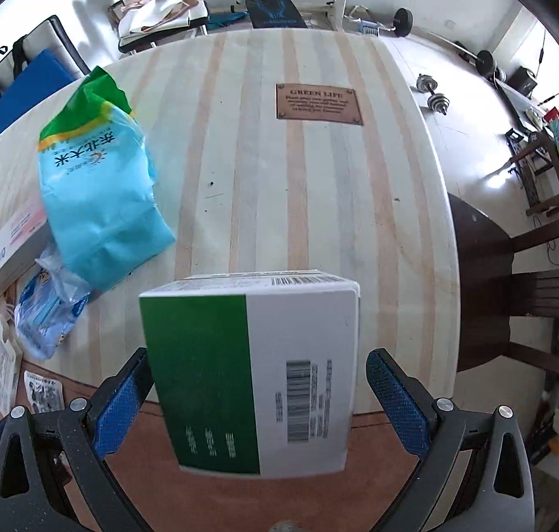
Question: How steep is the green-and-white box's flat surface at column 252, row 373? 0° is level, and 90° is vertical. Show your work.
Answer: Normal (right, down, forward): x=0.02, y=0.01, z=-1.00
Up: x=-0.01, y=-0.15, z=-0.99
Result: 9°

